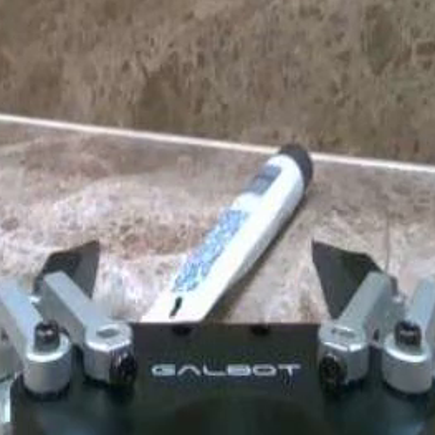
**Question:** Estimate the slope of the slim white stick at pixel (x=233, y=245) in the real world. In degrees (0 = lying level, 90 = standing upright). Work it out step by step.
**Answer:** Ends: upper (x=308, y=154); lower (x=155, y=339)
Axis, lower to upper (right, down, forward): x=0.56, y=-0.45, z=0.70
Up: x=-0.17, y=0.46, z=-0.87
Result: 66°

